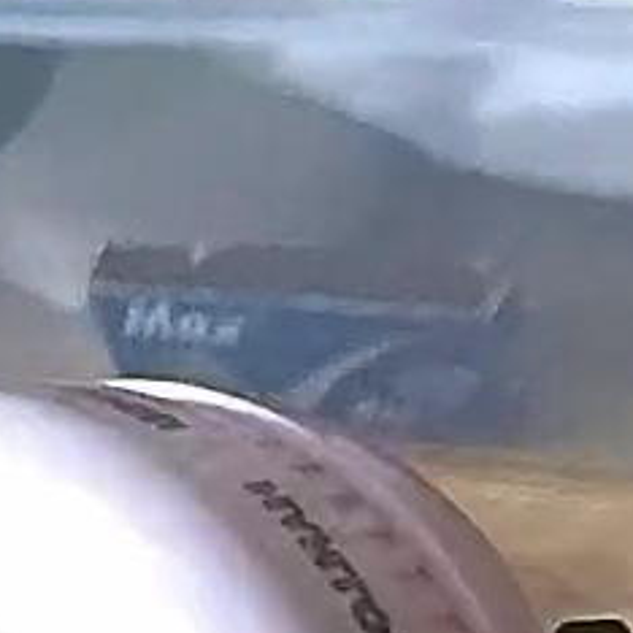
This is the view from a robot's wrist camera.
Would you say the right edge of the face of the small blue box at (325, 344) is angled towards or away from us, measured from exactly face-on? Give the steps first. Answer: Normal (right, down, forward): x=-0.21, y=0.82, z=-0.54
Result: towards
